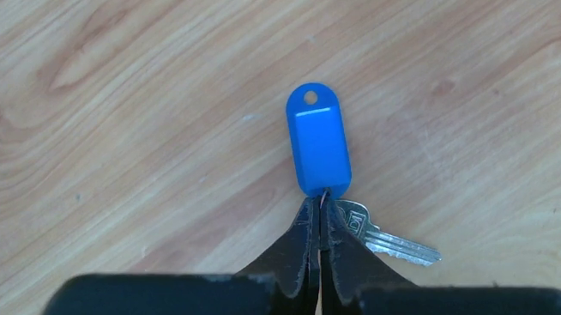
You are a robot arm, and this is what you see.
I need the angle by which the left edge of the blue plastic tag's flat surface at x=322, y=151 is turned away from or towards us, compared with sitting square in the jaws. 0 degrees
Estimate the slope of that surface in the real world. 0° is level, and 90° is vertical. 3 degrees
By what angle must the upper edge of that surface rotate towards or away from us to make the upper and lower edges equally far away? Turn it 1 degree away from us
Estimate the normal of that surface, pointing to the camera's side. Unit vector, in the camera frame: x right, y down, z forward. x=-0.11, y=0.04, z=-0.99
